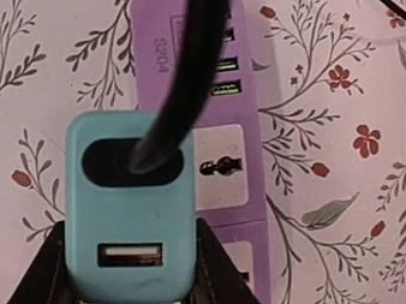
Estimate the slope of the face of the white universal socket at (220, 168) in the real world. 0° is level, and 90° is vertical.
0 deg

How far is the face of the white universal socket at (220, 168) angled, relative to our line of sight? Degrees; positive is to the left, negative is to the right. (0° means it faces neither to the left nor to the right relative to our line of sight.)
-7

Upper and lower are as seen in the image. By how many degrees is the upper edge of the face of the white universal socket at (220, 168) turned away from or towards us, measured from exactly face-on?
towards by 6 deg

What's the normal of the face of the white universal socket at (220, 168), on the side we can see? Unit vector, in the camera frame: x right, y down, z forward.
x=0.09, y=0.07, z=-0.99

